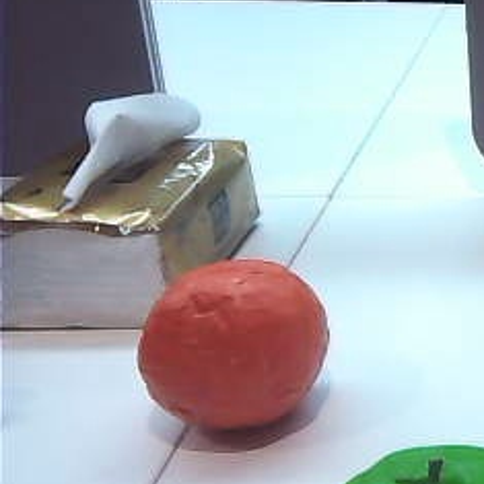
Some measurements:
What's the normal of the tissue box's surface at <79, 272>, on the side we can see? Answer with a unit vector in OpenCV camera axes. x=-0.30, y=0.38, z=-0.87
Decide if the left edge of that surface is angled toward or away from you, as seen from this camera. Away
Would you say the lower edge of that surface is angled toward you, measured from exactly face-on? No
